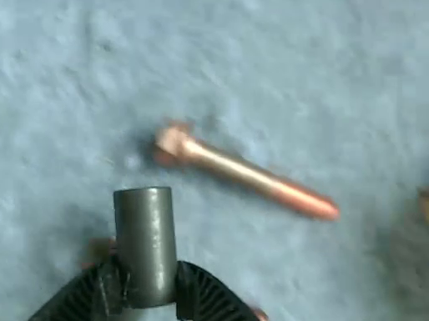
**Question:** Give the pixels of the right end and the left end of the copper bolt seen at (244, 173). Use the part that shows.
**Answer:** (339, 214) and (157, 136)

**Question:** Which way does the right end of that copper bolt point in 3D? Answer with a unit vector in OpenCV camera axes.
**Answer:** x=0.87, y=0.38, z=0.31

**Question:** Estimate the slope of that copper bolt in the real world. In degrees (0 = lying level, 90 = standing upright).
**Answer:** 7 degrees

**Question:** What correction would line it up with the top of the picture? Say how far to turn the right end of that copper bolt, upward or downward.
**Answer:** turn it upward by 23 degrees

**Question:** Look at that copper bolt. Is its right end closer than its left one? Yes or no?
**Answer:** no

